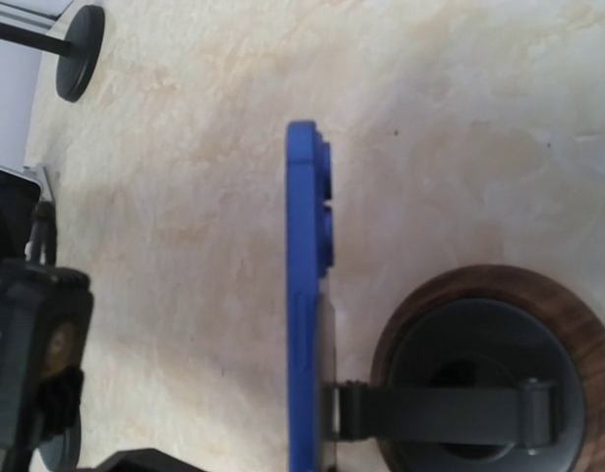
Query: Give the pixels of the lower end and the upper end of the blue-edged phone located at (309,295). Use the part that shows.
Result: (308,471) and (310,122)
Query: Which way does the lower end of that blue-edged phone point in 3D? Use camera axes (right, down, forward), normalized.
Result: (-0.01, 0.98, -0.21)
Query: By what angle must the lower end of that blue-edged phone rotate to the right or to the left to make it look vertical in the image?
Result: 0 degrees
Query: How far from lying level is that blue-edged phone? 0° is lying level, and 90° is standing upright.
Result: 3 degrees
